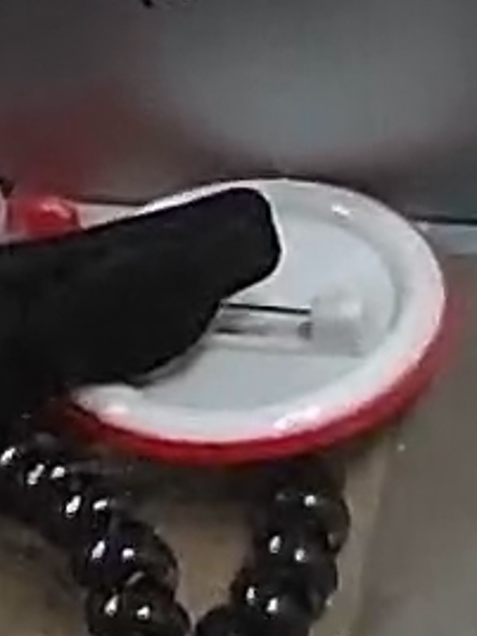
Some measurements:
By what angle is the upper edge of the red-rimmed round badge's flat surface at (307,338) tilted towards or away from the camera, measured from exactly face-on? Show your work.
Normal (right, down, forward): x=-0.13, y=-0.72, z=-0.68
Result: 45° away.
